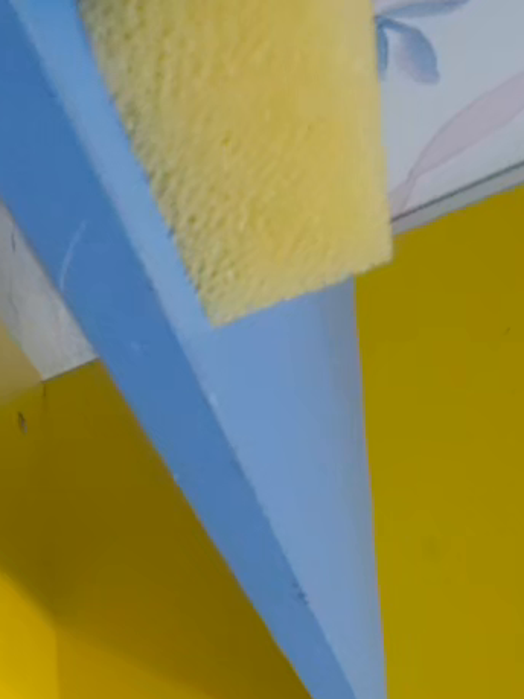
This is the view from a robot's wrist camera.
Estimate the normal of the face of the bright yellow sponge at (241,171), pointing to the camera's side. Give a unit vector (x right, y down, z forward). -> x=0.19, y=0.83, z=-0.53
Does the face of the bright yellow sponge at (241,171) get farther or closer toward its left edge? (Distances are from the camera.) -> closer
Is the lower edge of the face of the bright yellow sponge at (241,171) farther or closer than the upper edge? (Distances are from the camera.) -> farther
